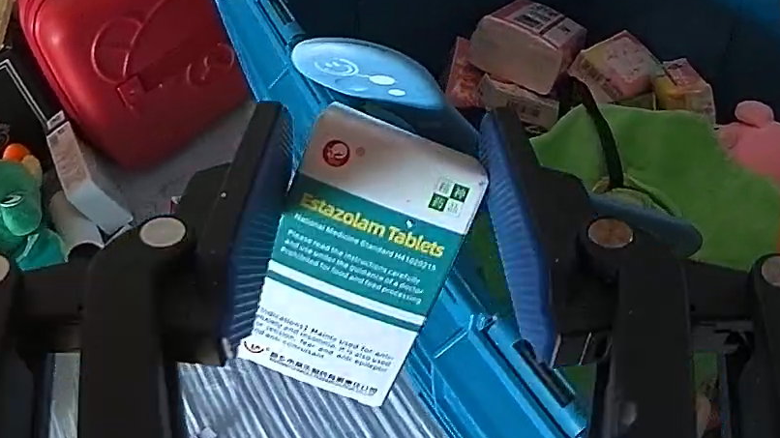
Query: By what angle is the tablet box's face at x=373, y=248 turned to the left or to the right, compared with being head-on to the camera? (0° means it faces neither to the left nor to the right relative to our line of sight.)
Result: 4 degrees left.
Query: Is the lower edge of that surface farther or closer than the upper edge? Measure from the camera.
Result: Farther.
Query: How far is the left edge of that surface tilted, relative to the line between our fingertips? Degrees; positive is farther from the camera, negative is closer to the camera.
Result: 4
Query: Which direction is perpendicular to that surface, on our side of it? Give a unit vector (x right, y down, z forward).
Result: x=-0.03, y=0.22, z=-0.97
